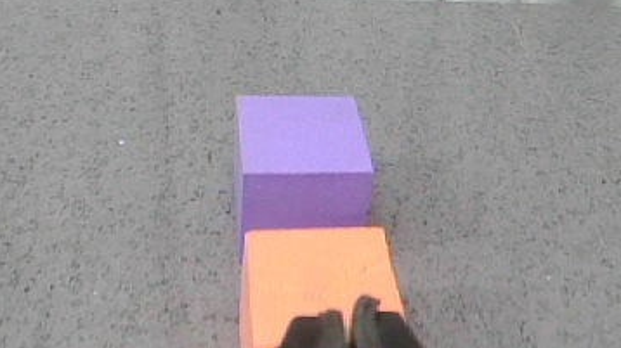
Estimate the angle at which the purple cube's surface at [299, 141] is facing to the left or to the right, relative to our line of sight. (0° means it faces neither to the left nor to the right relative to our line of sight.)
6 deg right
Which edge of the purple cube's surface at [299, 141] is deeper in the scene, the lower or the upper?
Upper
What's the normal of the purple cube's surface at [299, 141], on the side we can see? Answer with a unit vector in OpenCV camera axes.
x=0.07, y=-0.75, z=-0.66
